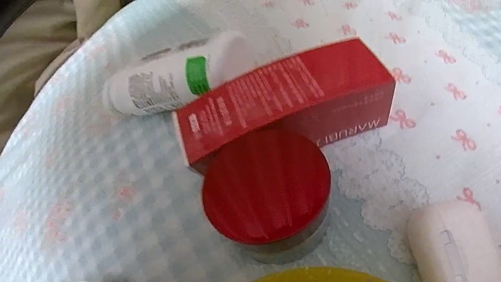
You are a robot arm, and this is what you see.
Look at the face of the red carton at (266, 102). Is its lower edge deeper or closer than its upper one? Closer
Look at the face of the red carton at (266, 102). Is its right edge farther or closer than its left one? Closer
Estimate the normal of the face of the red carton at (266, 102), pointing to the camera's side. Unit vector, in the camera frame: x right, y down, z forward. [-0.32, -0.50, -0.81]
